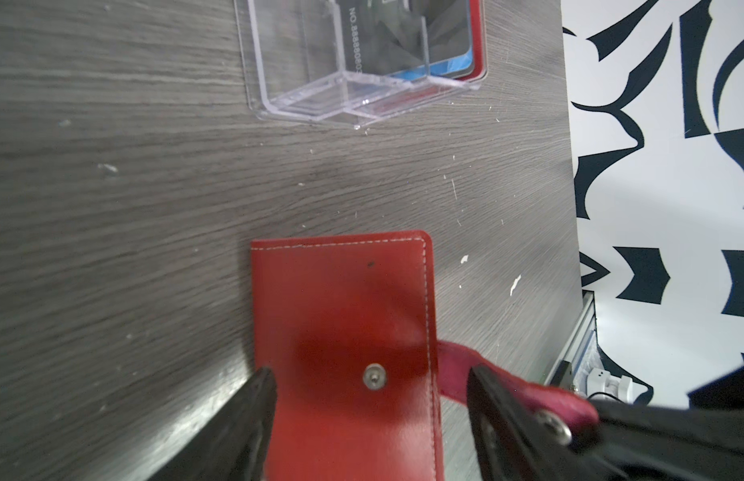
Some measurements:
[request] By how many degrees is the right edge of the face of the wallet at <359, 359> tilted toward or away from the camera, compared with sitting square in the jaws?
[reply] 12° toward.
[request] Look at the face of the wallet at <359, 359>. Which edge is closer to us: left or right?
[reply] Right.
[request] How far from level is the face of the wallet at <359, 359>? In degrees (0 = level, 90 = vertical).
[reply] 52°.
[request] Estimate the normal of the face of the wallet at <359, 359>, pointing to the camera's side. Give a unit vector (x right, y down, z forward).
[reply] (-0.17, -0.02, -0.98)
